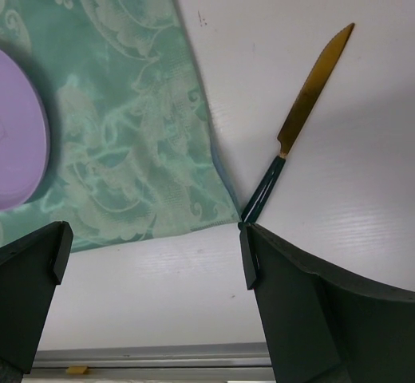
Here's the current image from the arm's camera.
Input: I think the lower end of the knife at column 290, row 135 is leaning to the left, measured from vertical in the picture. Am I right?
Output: Yes.
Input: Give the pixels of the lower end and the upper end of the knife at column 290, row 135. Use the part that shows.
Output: column 244, row 229 and column 346, row 21
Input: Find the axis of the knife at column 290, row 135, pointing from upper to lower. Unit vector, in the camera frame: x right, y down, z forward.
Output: [-0.38, 0.88, 0.29]
